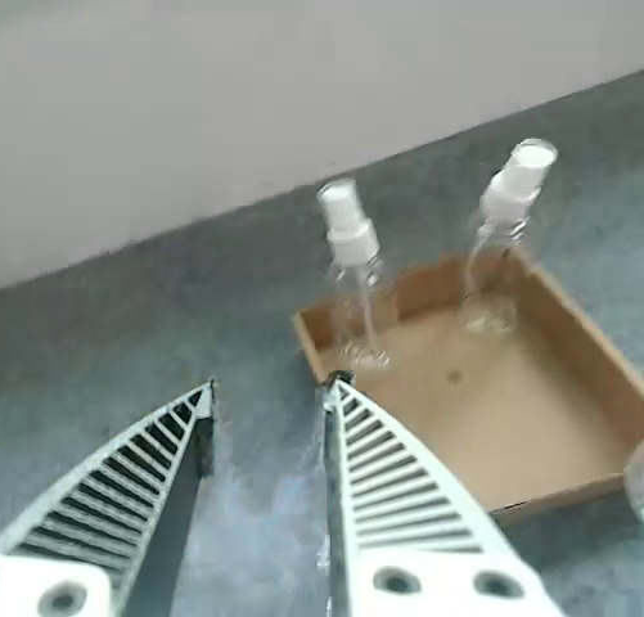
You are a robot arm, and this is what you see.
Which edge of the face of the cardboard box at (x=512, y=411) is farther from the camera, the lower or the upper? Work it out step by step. Normal (right, down, forward): x=-0.11, y=-0.60, z=-0.79
Result: upper
